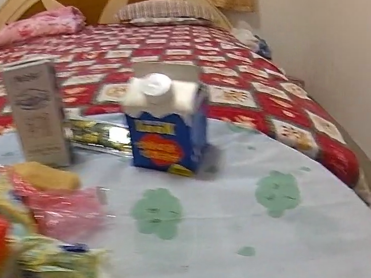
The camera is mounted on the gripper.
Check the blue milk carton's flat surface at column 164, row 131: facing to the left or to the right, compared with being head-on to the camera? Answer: Left
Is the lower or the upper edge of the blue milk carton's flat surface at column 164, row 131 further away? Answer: Lower
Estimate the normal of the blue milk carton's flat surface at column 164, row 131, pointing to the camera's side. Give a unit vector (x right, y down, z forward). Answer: (-0.27, 0.47, -0.84)
